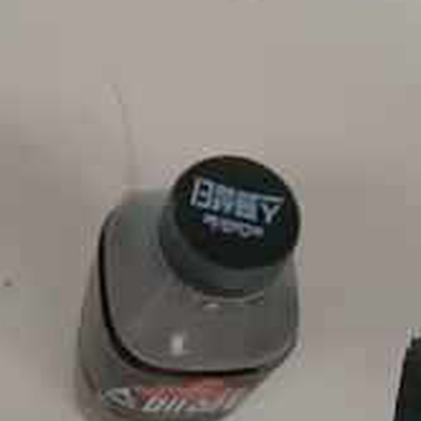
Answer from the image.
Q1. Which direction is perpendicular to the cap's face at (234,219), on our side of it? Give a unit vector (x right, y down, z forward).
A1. x=0.22, y=-0.38, z=-0.90

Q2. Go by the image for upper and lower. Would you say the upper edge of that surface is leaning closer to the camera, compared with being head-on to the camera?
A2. no

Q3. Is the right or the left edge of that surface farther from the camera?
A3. the right edge

